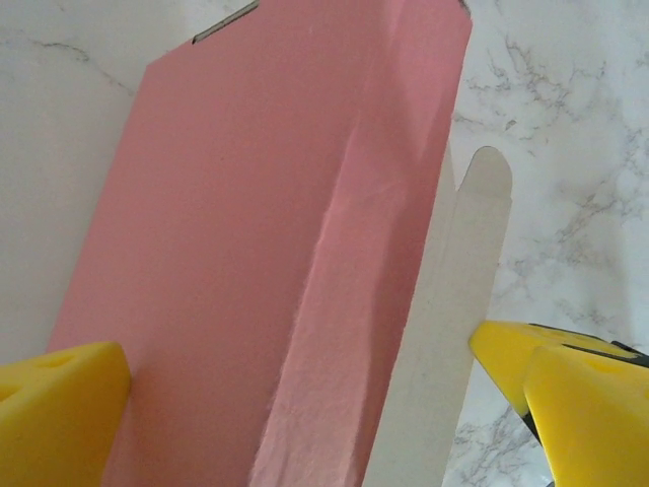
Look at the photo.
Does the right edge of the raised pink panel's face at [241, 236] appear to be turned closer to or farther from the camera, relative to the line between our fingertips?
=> Closer
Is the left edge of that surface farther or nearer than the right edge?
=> Farther
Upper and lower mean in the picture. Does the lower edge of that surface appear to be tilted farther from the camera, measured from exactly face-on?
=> No
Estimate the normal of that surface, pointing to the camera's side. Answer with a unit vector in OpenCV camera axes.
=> [-0.64, -0.28, -0.71]
